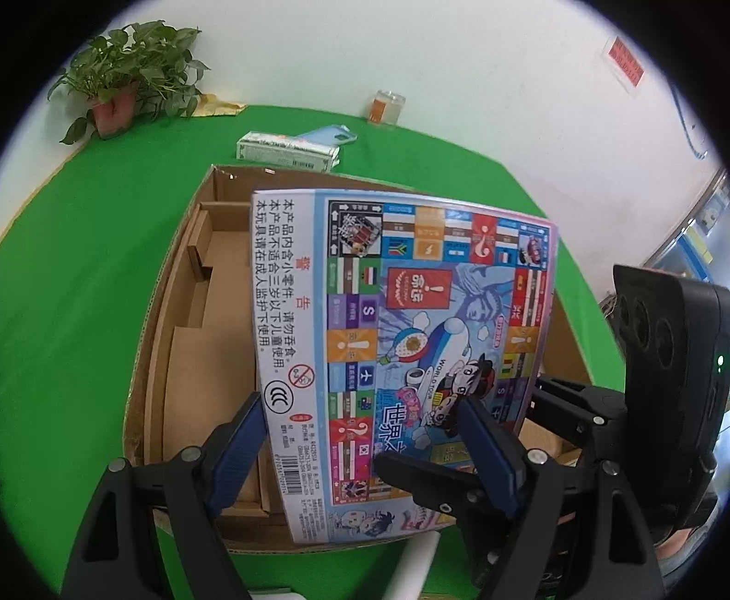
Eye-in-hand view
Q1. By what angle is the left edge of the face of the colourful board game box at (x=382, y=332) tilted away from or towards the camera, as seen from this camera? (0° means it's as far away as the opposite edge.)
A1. 13° towards the camera

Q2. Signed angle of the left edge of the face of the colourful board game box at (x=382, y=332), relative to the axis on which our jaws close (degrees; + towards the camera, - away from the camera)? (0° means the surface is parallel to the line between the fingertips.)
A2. 7

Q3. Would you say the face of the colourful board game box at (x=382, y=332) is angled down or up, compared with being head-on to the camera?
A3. down

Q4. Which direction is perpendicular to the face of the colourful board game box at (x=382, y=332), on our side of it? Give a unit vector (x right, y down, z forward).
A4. (0.15, 0.14, -0.98)

